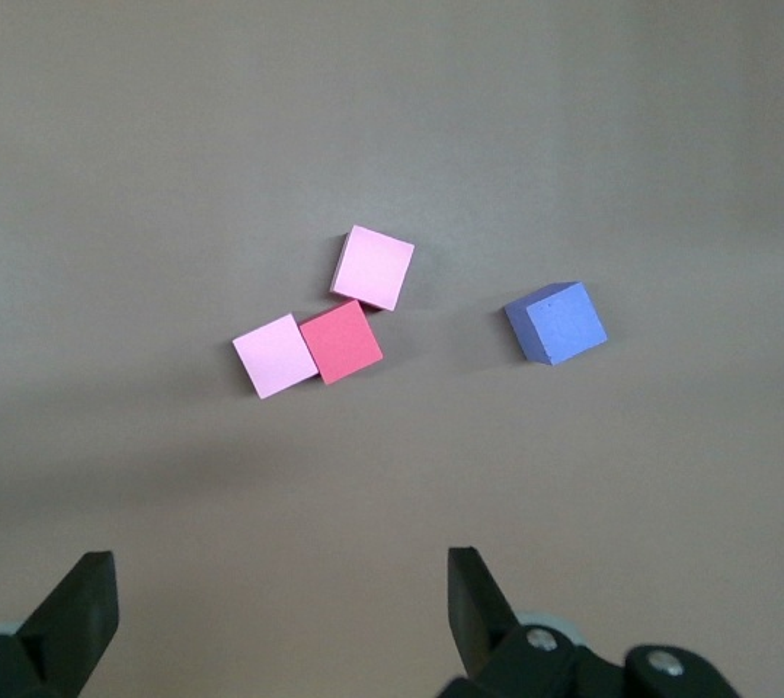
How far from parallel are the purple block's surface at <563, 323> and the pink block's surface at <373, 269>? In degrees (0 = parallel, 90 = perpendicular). 3 deg
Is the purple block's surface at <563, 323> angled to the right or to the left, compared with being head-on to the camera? to the right
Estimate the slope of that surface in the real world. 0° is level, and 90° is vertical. 3 deg
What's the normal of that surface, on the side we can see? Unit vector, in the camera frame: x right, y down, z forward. (0.14, 0.05, -0.99)
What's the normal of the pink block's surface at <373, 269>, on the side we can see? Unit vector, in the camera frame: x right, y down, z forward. (0.13, 0.10, -0.99)
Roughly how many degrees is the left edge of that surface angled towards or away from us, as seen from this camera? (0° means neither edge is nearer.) towards us by 6 deg
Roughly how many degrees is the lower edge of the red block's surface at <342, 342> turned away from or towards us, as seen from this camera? away from us by 4 deg
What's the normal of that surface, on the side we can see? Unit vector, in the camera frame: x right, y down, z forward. (0.17, 0.09, -0.98)
